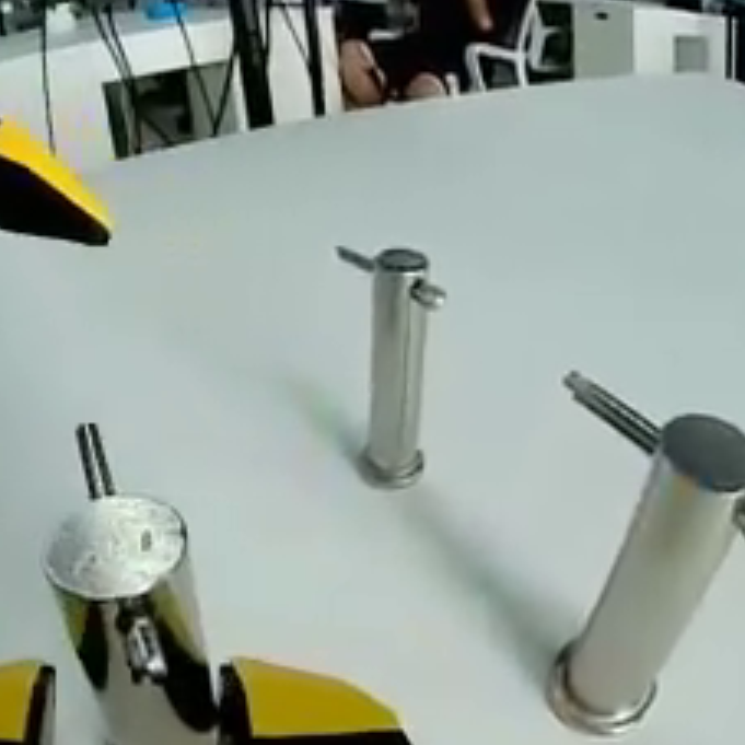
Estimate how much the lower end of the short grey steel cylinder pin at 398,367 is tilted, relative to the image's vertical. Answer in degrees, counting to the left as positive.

3

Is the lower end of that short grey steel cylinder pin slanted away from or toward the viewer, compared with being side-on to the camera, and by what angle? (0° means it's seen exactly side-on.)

35 degrees away

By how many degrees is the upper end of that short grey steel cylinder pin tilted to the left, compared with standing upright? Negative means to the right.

-1

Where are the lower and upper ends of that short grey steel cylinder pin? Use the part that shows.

388,486 and 402,249

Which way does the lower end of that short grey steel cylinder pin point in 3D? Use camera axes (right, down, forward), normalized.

[-0.03, 0.83, 0.56]

